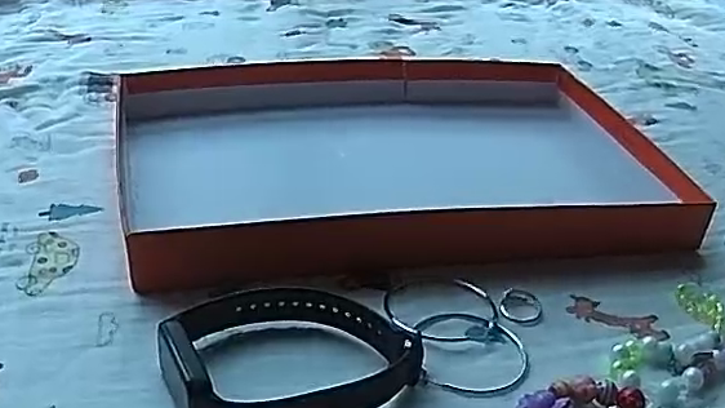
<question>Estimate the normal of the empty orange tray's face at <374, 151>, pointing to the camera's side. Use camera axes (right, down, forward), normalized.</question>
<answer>(0.08, -0.85, -0.52)</answer>
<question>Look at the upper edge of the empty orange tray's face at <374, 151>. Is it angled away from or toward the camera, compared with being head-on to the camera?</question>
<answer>away</answer>
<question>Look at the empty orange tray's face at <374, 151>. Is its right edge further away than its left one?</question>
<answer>yes</answer>
